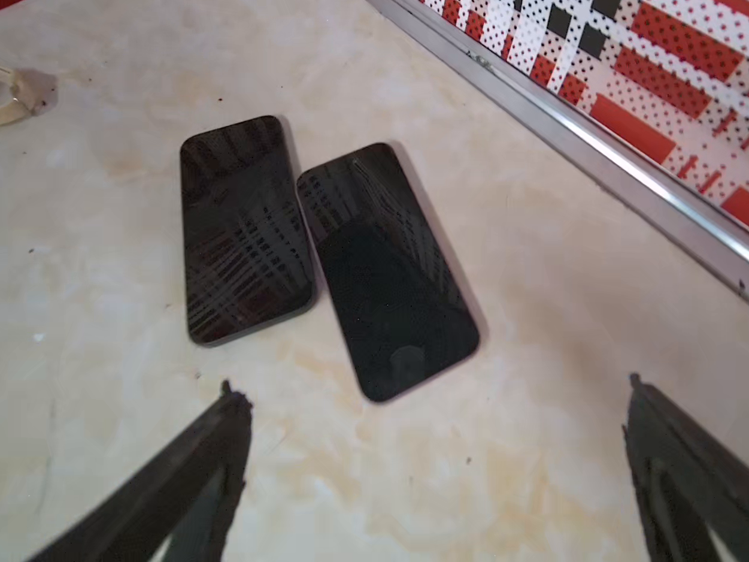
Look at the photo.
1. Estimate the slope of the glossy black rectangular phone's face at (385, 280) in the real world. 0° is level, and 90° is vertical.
2 deg
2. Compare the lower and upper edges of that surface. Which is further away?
the upper edge
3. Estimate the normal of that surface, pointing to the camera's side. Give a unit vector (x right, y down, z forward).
(-0.16, -0.31, -0.94)
